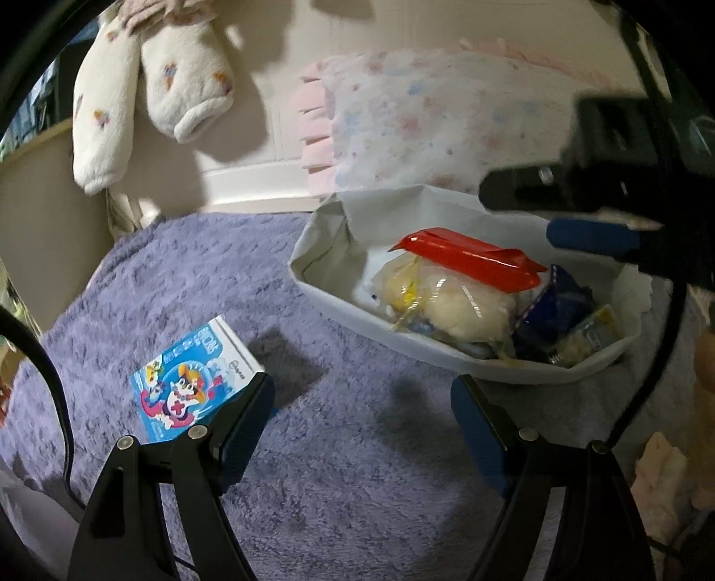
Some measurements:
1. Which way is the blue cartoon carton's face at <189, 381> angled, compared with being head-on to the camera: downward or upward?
upward
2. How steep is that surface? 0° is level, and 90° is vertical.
1 degree
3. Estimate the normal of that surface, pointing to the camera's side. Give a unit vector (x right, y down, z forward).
x=-0.03, y=-0.74, z=-0.68
